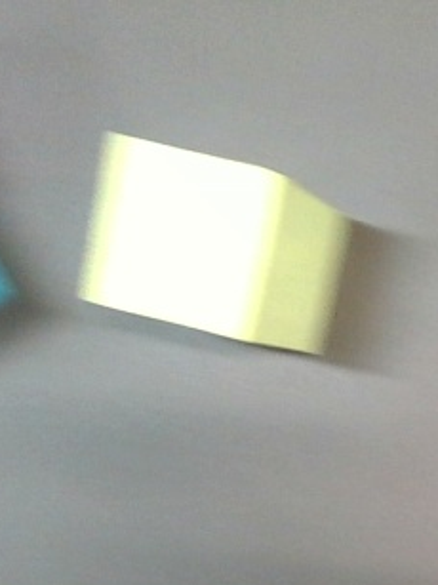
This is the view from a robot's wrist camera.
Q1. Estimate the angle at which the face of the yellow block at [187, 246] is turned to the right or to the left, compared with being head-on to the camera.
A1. 31 degrees to the left

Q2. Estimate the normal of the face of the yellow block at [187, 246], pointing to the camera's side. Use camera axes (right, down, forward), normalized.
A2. (-0.48, -0.11, -0.87)

